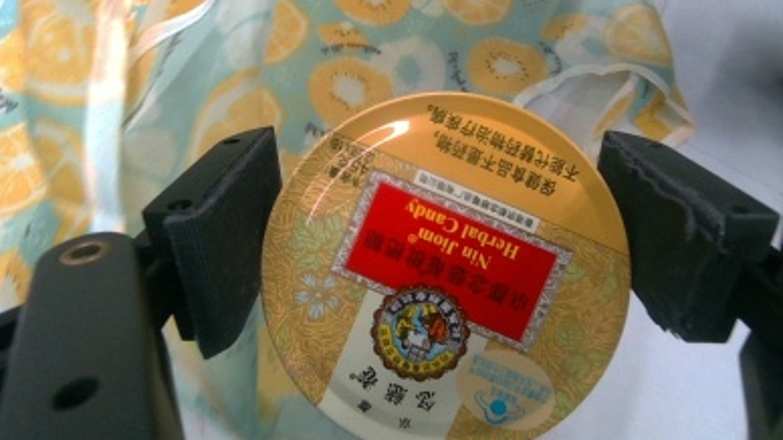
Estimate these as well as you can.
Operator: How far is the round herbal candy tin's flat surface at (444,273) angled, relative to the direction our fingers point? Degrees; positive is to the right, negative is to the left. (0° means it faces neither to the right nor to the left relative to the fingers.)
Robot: -1
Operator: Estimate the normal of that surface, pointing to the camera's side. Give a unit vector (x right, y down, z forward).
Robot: x=-0.05, y=0.03, z=-1.00
